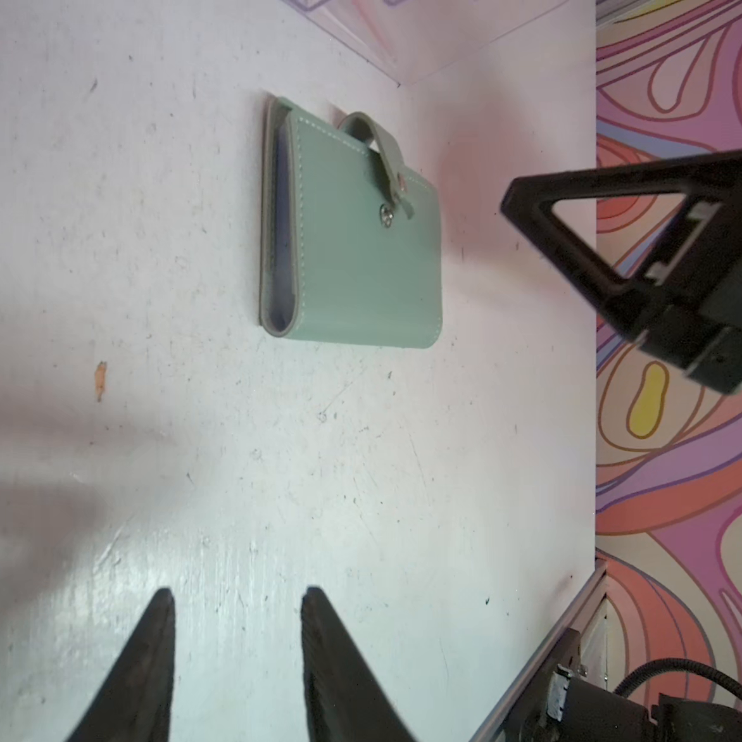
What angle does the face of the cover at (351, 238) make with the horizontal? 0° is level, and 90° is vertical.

0°

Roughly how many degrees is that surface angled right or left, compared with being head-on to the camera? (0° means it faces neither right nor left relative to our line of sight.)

57° right

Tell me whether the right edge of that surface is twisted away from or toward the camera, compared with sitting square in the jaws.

away

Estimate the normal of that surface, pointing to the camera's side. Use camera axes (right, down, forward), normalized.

x=0.85, y=-0.01, z=-0.52

